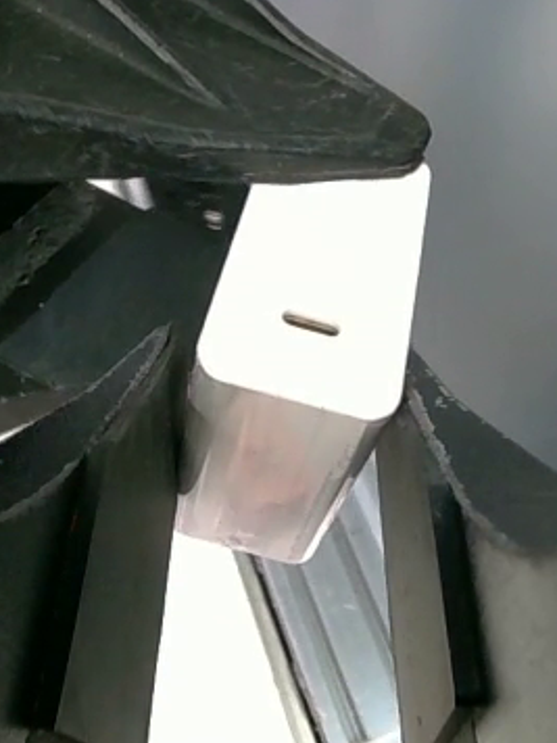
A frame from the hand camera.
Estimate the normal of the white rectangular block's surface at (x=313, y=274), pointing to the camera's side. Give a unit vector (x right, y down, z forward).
(0.12, -0.51, -0.85)
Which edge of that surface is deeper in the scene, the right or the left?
right
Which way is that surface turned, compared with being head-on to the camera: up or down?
up
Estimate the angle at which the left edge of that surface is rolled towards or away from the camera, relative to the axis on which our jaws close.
towards by 9°
